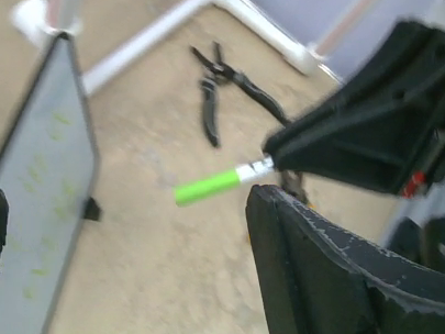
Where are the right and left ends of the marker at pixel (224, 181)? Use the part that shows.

(274, 165) and (174, 198)

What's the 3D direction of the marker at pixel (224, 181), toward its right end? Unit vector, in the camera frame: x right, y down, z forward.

[0.93, -0.31, 0.18]

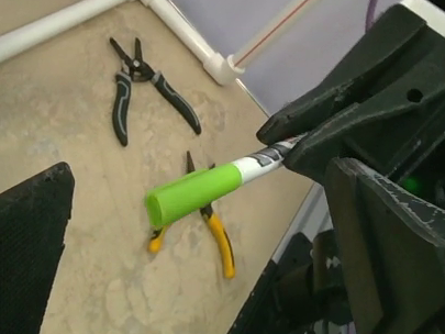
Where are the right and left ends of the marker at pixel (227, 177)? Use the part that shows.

(305, 141) and (147, 214)

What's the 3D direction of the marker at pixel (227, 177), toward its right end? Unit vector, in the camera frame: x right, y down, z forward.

[0.67, -0.28, 0.69]

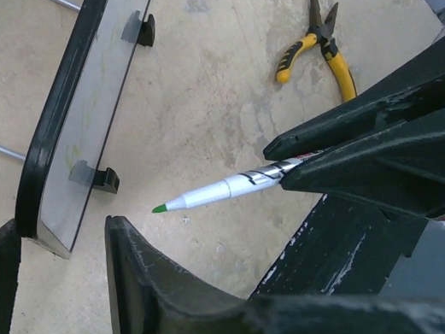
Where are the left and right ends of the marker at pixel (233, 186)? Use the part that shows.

(153, 213) and (325, 154)

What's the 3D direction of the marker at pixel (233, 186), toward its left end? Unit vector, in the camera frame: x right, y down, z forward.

[-0.91, 0.34, -0.22]

